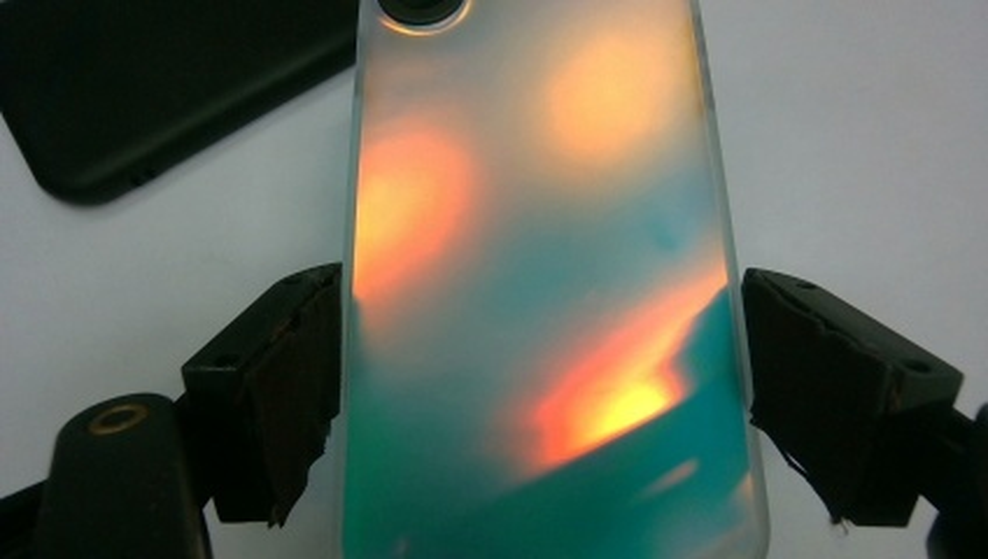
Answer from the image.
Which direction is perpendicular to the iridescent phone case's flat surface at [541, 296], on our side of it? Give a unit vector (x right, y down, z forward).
x=0.04, y=-0.22, z=-0.97
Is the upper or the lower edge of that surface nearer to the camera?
The lower edge.
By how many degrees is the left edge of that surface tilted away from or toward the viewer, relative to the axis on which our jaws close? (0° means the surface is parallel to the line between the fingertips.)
2 degrees toward the viewer.
